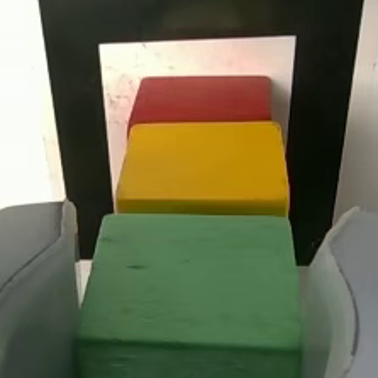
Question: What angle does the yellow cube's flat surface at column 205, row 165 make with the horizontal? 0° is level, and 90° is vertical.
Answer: 88 degrees.

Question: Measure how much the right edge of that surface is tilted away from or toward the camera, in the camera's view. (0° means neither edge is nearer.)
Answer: Toward the camera by 1 degree.

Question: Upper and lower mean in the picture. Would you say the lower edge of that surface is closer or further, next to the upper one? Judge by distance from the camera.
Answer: Closer.

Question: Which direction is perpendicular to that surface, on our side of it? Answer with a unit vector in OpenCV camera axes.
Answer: [-0.02, -0.84, -0.54]

